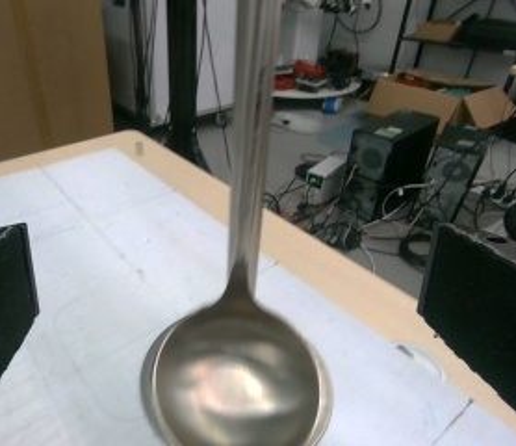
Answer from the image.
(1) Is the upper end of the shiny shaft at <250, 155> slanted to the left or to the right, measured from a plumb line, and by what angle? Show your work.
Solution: Ends: upper <258, 0>; lower <242, 293>
Axis, lower to upper (right, down, forward): x=0.06, y=-0.79, z=-0.61
Up: x=0.08, y=-0.85, z=-0.53
Result: 1 degree left
